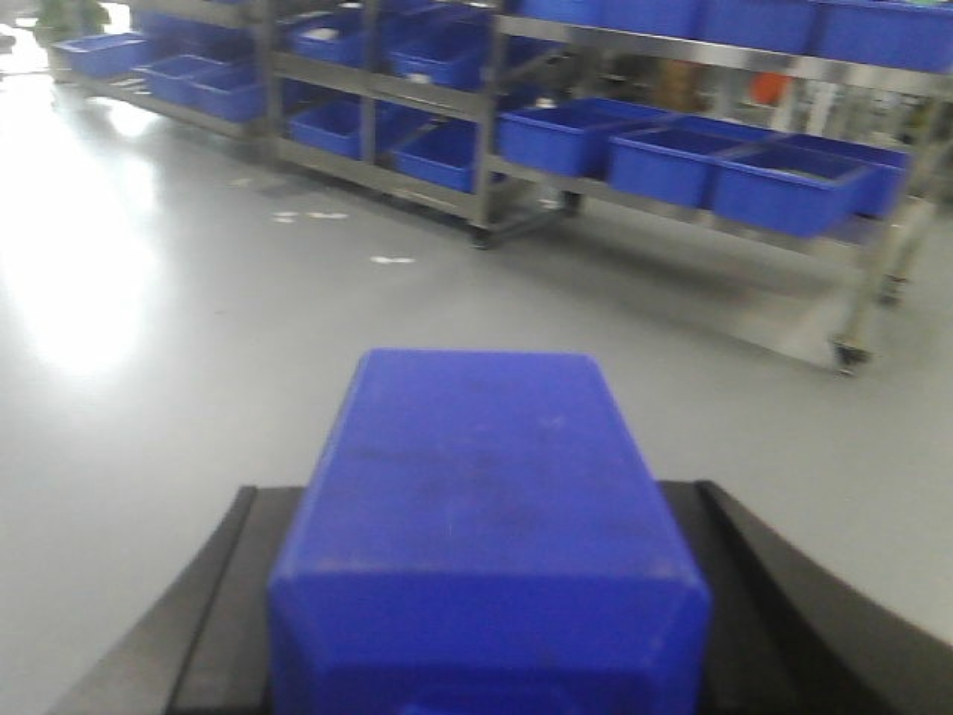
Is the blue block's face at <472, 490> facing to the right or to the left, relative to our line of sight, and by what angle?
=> right by 4 degrees
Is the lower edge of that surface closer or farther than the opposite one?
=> closer
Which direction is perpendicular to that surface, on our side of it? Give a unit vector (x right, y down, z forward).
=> [0.04, -0.91, -0.42]
